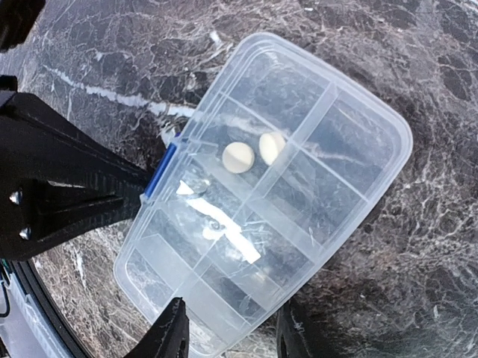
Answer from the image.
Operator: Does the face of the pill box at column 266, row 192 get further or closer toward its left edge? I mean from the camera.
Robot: Further
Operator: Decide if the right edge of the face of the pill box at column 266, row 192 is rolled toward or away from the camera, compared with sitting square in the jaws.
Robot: Toward the camera
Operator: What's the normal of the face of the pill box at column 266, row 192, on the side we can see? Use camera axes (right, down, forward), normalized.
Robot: (-0.37, 0.03, -0.93)
